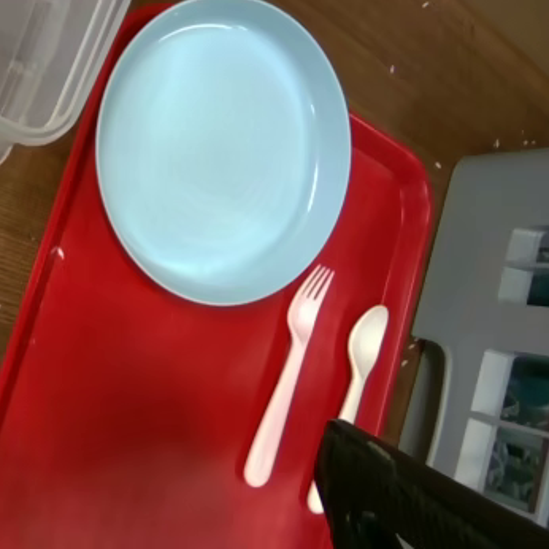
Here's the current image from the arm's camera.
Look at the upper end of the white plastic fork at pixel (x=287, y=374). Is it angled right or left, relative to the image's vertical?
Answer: Right
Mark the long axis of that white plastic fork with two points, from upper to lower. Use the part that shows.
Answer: (x=319, y=265) and (x=254, y=487)
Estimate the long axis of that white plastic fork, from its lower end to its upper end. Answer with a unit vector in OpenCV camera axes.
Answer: [0.27, -0.94, 0.23]
